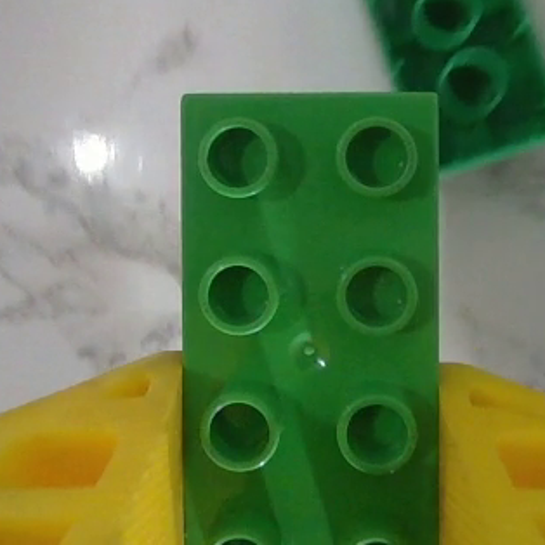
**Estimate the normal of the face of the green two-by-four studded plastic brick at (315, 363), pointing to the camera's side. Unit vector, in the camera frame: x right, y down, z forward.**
[-0.13, 0.14, -0.98]

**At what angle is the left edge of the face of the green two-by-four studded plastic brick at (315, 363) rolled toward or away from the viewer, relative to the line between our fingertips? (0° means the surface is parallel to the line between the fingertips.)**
away by 4°

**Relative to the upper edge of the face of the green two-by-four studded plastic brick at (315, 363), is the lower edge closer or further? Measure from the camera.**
further

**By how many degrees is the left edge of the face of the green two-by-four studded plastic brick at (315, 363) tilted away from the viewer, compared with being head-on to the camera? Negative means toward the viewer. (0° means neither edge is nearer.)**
4

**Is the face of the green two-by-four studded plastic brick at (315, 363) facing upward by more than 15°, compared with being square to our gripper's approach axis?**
yep

